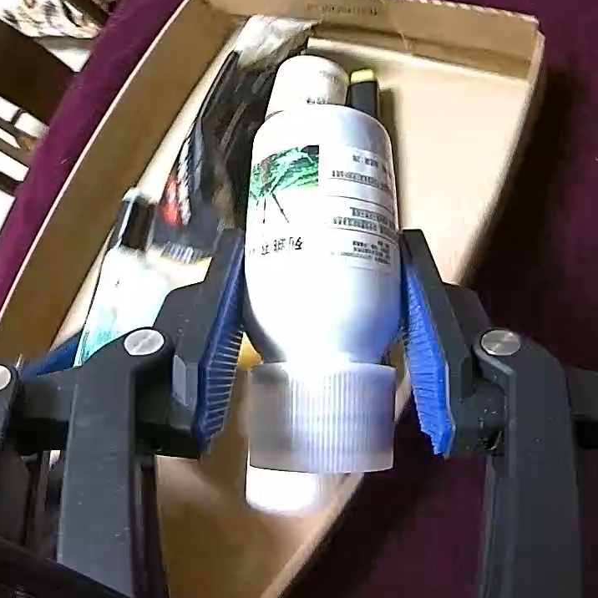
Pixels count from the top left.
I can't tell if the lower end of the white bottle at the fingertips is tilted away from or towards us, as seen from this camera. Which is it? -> towards
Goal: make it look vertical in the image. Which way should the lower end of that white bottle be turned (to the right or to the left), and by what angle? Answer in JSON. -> {"turn": "none", "degrees": 0}
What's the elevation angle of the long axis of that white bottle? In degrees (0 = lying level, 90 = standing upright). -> 1°
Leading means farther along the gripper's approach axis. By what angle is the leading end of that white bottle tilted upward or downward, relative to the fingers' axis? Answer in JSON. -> {"direction": "up", "degrees": 45}
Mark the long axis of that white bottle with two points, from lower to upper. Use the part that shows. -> x=319, y=473 and x=318, y=56
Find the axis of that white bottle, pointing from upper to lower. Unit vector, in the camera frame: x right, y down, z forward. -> x=-0.01, y=0.98, z=-0.19
